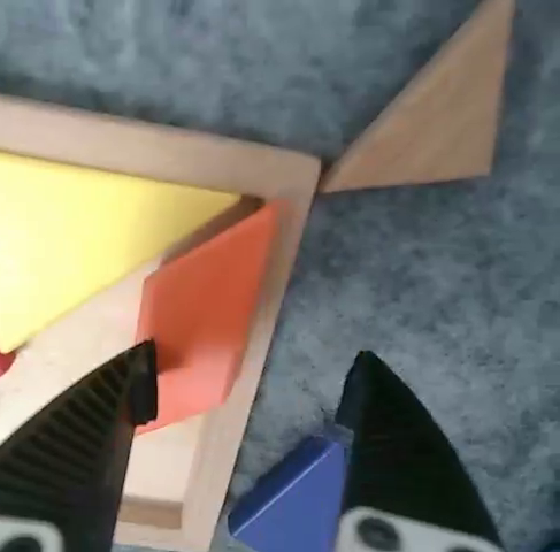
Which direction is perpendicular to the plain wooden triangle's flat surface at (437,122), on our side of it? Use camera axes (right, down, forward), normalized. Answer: [0.10, 0.41, -0.91]
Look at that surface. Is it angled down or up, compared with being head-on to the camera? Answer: down
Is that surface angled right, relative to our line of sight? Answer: yes
